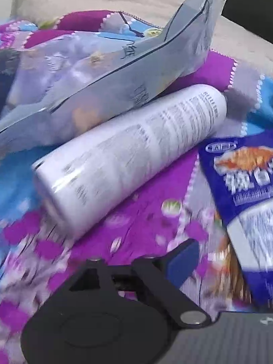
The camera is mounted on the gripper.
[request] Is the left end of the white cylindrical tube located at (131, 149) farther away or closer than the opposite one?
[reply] closer
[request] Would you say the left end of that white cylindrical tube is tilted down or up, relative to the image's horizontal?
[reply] down
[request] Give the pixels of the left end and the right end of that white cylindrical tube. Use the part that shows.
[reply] (47, 214) and (224, 95)
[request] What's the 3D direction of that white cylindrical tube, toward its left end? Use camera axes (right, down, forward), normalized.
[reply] [-0.68, 0.53, -0.50]
